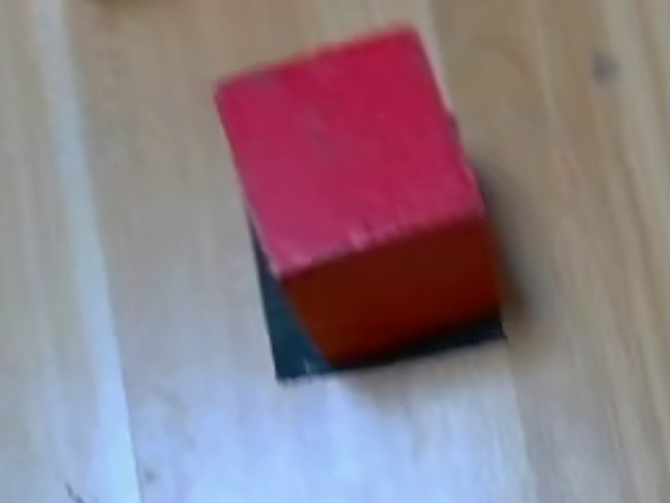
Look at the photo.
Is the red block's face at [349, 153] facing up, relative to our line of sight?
Yes.
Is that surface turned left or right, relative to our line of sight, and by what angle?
14° left.
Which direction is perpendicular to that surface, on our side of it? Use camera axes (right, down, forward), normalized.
x=-0.23, y=-0.47, z=-0.85
